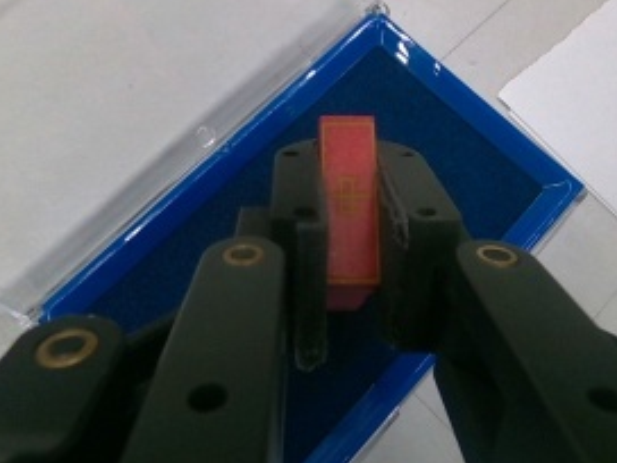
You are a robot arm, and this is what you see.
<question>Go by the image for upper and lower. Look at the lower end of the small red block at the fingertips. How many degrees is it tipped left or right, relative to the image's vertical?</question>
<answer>5° right</answer>
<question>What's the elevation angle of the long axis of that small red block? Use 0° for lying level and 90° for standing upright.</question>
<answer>0°</answer>
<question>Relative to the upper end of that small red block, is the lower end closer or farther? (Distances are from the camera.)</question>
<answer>closer</answer>
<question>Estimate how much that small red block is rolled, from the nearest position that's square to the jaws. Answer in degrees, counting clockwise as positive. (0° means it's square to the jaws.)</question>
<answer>-4</answer>
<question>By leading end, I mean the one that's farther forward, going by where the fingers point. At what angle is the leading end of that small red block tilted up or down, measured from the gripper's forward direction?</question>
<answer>59° up</answer>
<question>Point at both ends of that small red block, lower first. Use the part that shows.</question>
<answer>column 361, row 309 and column 344, row 115</answer>
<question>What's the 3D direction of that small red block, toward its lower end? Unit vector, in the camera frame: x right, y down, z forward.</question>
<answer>(0.07, 0.97, -0.23)</answer>
